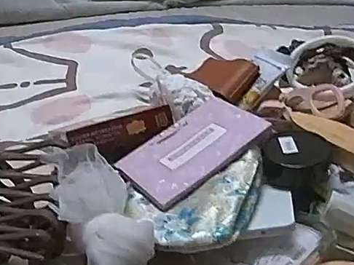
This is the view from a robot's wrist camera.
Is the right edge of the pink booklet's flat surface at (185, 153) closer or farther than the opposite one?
closer
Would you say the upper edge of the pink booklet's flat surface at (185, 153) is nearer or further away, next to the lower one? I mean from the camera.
further away
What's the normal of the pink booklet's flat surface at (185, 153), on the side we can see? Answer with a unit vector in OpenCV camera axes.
[-0.30, -0.78, -0.54]
